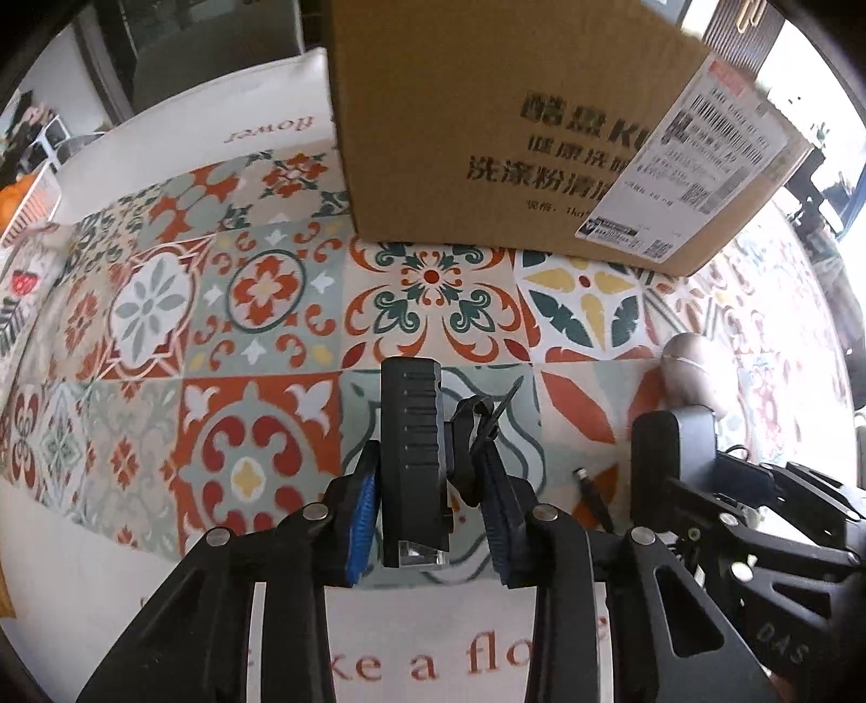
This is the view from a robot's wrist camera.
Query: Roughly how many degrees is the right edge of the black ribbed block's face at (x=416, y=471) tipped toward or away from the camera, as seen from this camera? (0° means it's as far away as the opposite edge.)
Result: Away from the camera by 6°.
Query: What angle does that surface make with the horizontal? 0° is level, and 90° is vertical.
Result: 6°.
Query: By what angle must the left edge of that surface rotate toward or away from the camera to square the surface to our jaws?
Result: Turn it away from the camera by 7°.
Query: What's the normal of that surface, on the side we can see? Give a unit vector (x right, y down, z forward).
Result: x=0.15, y=-0.42, z=-0.90
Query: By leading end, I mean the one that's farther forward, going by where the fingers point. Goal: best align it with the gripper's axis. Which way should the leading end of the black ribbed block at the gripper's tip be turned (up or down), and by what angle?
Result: Turn it down by 53°.
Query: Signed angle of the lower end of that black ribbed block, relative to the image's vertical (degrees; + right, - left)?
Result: 2
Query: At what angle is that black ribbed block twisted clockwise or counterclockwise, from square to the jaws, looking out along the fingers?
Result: Counterclockwise by 3°.
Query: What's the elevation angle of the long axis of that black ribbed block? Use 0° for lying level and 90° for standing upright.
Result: 3°.
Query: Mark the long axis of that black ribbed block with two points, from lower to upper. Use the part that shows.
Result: (x=418, y=568) and (x=410, y=356)
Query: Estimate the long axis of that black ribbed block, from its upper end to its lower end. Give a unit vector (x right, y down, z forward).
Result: x=0.05, y=0.91, z=-0.41
